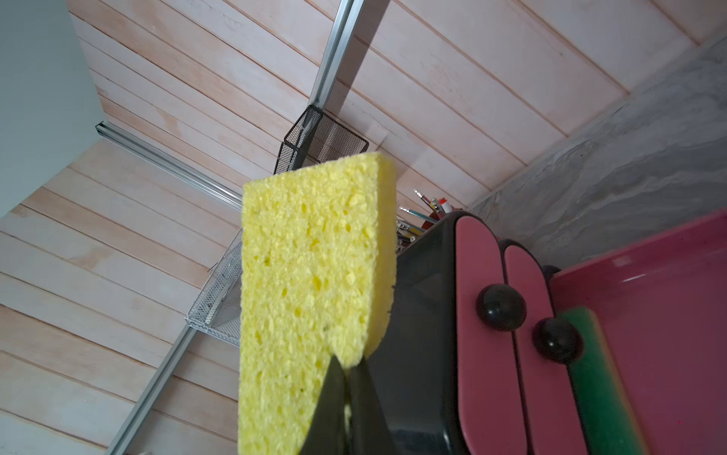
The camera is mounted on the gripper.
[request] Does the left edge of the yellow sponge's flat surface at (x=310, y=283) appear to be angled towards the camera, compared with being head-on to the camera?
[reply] Nope.
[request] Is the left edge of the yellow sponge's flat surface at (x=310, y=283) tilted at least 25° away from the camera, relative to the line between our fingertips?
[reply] Yep.
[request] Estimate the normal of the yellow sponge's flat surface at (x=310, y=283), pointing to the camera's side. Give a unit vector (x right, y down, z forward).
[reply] (-0.56, -0.09, -0.82)
